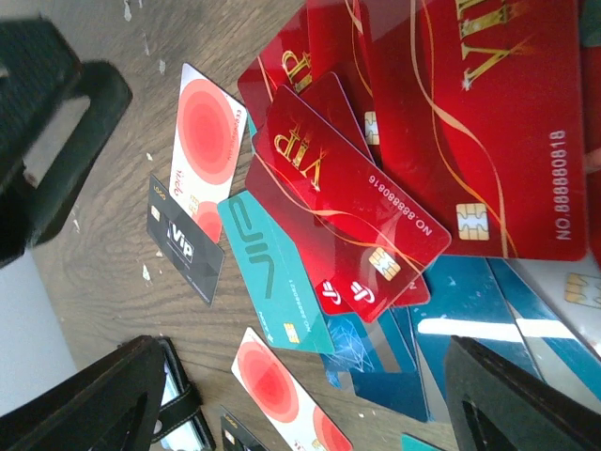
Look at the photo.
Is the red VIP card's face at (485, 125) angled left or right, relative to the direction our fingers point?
Left.

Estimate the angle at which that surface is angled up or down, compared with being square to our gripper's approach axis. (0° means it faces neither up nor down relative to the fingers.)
Up by 5 degrees.

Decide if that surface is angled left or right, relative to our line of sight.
Left.

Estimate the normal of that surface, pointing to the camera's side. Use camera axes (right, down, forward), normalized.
(-0.68, 0.25, -0.69)

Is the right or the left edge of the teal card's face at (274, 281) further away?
The left edge.

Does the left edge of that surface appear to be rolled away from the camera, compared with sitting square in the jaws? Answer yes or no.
Yes.

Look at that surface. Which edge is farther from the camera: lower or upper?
The lower edge.

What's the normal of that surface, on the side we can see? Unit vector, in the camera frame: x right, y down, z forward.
(-0.69, 0.29, -0.66)

